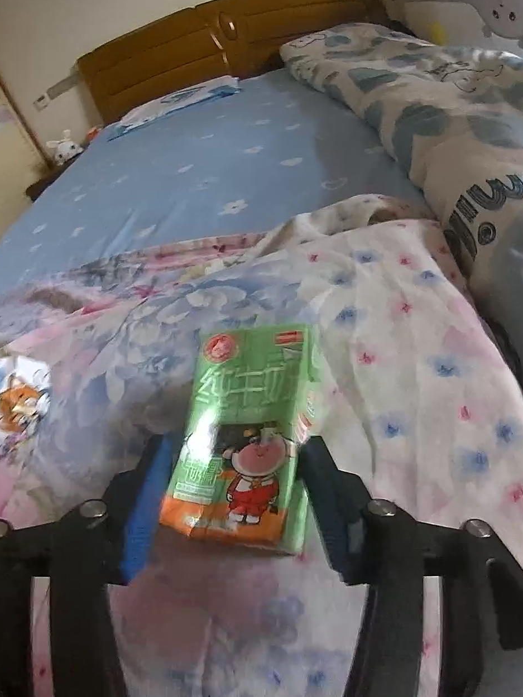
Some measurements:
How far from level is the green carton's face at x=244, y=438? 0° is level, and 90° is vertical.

6°

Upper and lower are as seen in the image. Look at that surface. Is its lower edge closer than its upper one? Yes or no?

yes

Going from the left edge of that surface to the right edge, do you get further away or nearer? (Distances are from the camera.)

nearer

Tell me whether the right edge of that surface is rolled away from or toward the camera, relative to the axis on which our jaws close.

toward

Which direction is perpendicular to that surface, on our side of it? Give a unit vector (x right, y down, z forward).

x=-0.25, y=-0.53, z=-0.81

